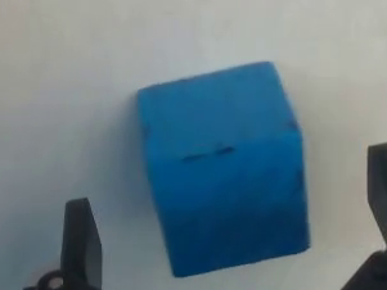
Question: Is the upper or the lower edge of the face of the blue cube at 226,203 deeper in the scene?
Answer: Lower

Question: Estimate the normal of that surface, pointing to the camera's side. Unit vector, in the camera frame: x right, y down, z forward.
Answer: x=0.09, y=0.48, z=-0.87

